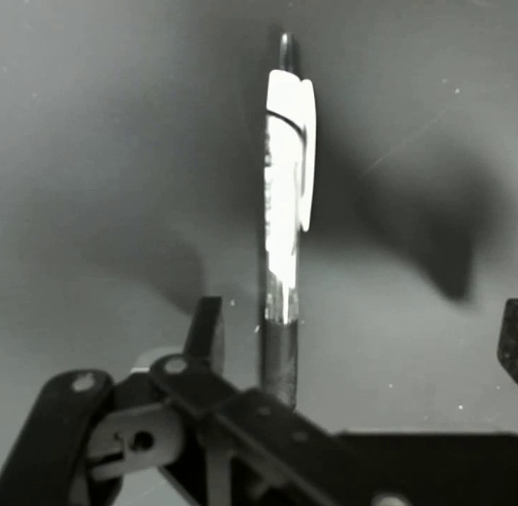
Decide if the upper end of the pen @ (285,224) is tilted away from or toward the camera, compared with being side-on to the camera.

toward the camera

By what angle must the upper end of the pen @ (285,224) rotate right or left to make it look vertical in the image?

turn it left by 2 degrees

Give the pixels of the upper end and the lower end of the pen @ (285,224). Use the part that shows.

(293,34) and (277,405)

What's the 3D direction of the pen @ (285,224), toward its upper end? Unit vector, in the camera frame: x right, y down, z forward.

[0.02, -0.94, -0.34]

